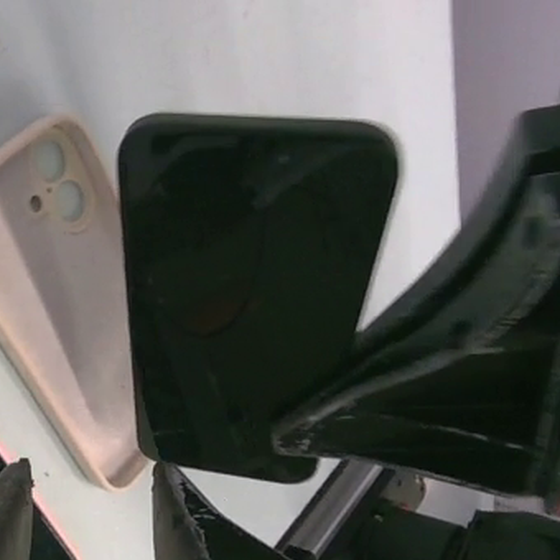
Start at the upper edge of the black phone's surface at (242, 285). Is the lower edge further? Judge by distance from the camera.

Yes.

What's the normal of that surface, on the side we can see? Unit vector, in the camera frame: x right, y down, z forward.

(0.00, 0.62, -0.79)

